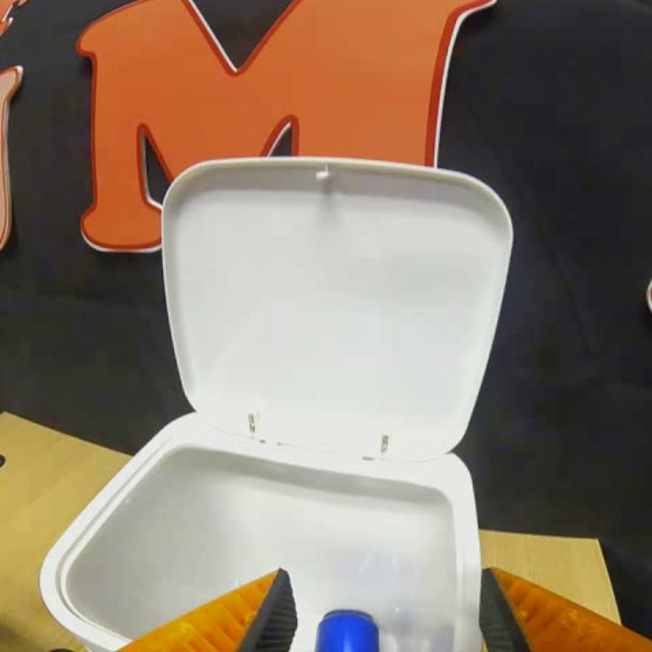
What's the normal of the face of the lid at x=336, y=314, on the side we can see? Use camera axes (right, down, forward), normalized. [-0.27, 0.44, -0.86]
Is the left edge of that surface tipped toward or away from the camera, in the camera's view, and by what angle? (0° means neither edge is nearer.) 16 deg away from the camera
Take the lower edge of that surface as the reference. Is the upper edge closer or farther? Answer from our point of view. Closer
